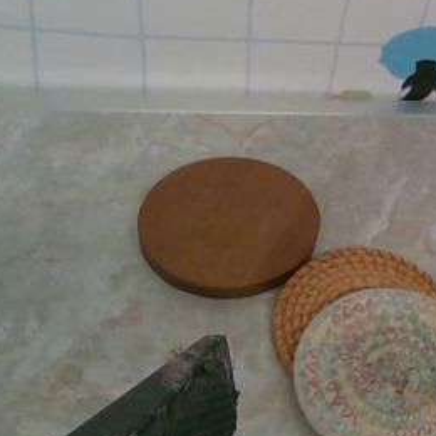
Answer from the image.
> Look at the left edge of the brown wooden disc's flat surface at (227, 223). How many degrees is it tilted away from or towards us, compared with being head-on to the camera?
1 deg towards.
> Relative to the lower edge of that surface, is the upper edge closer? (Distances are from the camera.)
No.
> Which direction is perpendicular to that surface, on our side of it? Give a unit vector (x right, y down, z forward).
[0.01, -0.67, -0.74]
